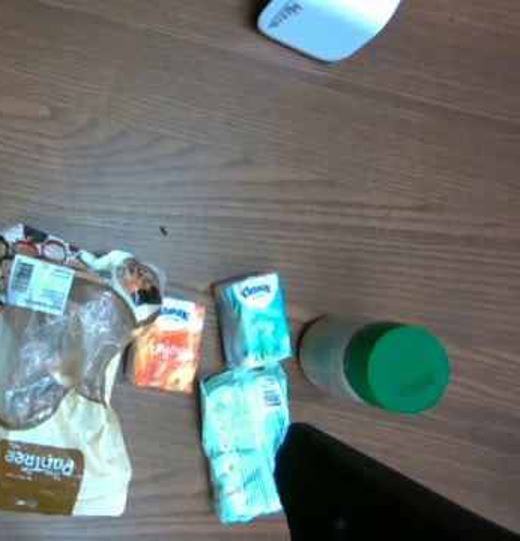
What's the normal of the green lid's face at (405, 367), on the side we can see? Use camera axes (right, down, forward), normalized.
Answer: x=0.49, y=-0.01, z=-0.87
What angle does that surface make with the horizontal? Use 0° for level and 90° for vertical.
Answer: 1°.
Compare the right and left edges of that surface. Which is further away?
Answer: Right.
